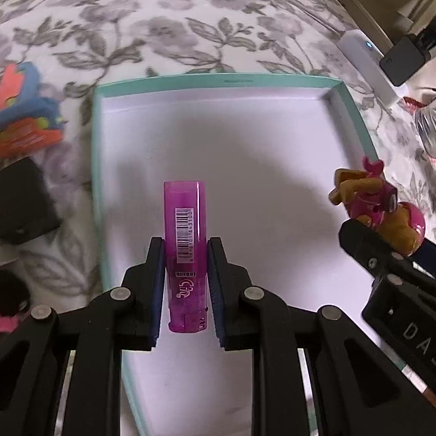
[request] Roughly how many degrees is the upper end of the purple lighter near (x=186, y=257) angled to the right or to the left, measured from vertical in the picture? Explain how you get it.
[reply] Ends: upper (x=184, y=181); lower (x=187, y=332)
Result: To the left by 1°
